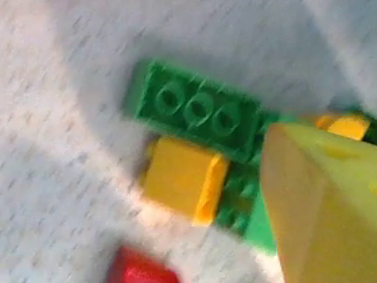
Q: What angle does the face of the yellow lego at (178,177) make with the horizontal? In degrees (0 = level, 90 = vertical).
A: 44 degrees
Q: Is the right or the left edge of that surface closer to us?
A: right
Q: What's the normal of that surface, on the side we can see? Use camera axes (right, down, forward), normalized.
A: x=-0.28, y=-0.13, z=-0.95
